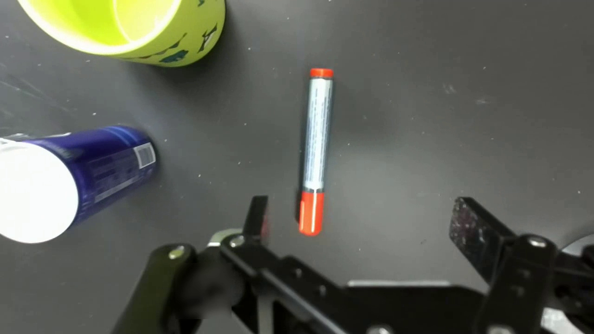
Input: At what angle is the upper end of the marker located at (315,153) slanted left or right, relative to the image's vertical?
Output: 5 deg right
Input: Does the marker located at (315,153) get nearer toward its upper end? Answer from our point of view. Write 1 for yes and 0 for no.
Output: 1
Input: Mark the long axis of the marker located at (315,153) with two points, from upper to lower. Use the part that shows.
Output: (322,68) and (309,235)
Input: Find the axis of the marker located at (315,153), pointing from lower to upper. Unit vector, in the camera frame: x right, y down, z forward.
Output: (0.07, -0.98, -0.20)
